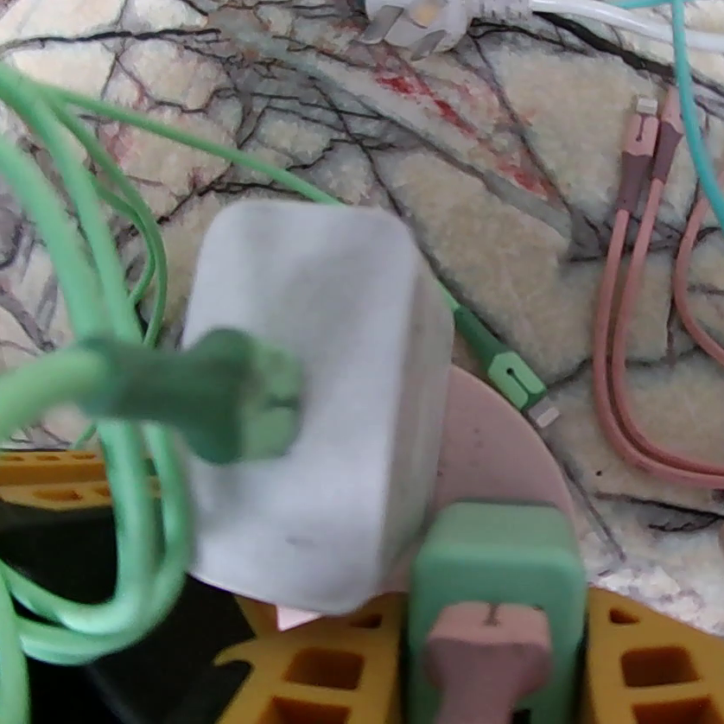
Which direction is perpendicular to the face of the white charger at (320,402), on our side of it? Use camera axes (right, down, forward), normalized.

x=-0.18, y=-0.12, z=-0.98

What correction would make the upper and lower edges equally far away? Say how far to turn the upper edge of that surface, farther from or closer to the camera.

Turn it 3 deg closer to the camera

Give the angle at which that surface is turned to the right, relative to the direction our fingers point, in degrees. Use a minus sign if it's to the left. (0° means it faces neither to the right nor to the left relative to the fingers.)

4

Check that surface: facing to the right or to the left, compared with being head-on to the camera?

To the left

